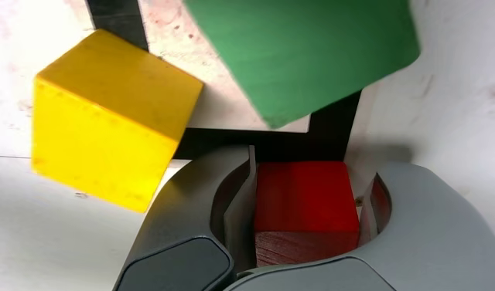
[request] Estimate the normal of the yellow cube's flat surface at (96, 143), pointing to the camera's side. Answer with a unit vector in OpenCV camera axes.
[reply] [-0.10, 0.50, -0.86]
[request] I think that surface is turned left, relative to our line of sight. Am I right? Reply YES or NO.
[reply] YES
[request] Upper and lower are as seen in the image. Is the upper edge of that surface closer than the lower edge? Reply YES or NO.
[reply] YES
